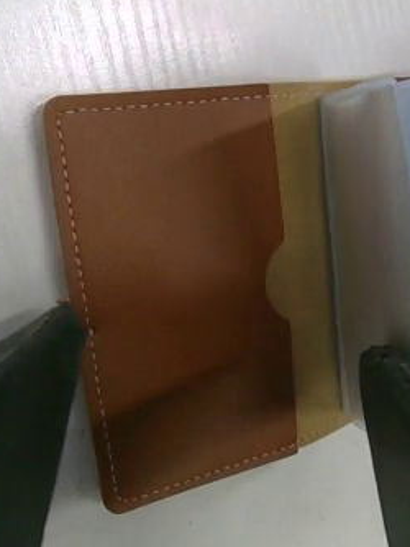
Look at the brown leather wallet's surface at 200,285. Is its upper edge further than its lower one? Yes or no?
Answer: no
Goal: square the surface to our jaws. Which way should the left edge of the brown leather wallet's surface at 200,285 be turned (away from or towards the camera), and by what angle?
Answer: turn it 28 degrees away from the camera
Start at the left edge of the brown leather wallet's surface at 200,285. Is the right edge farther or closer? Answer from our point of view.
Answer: farther
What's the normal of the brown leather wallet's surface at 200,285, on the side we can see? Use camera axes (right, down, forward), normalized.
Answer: (0.42, 0.13, -0.90)
